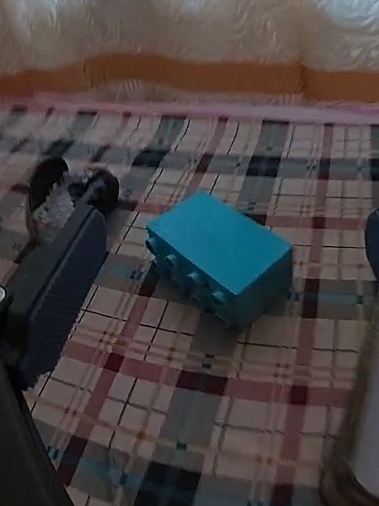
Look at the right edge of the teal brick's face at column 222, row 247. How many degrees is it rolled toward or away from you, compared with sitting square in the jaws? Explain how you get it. Normal (right, down, forward): [-0.14, -0.65, -0.75]
Line between the fingertips: [0.99, 0.02, -0.10]
Result: Toward me by 4°
